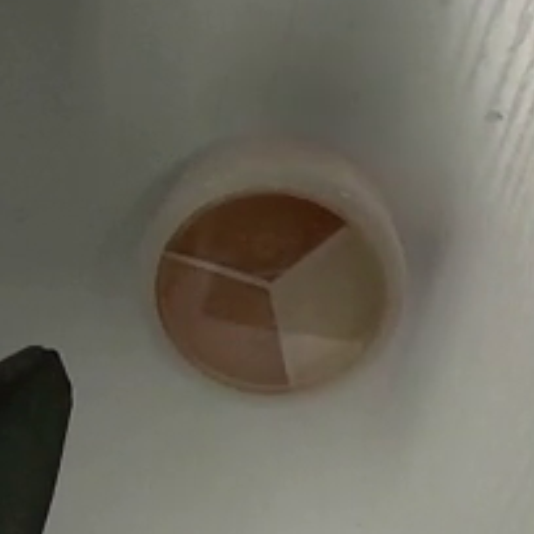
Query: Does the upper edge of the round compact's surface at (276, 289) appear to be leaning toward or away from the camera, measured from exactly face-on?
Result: toward the camera
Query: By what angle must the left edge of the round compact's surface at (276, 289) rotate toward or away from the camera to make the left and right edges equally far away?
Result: turn it toward the camera by 1°
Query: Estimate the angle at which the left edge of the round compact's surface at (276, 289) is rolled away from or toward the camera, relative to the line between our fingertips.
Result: toward the camera by 3°
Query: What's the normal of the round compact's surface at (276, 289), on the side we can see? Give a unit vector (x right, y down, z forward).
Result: x=-0.03, y=0.39, z=-0.92
